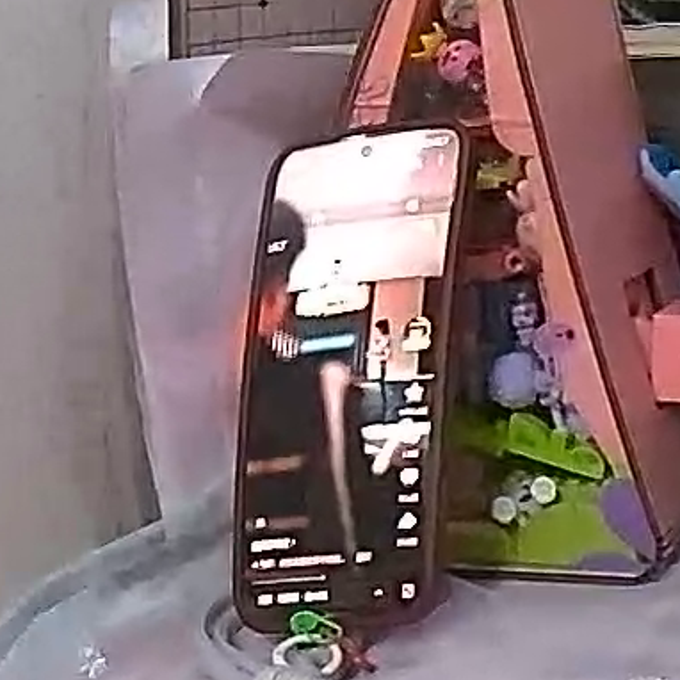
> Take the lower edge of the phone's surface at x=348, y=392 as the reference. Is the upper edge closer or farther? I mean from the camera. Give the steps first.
Normal (right, down, forward): (-0.44, -0.18, -0.88)
Result: farther
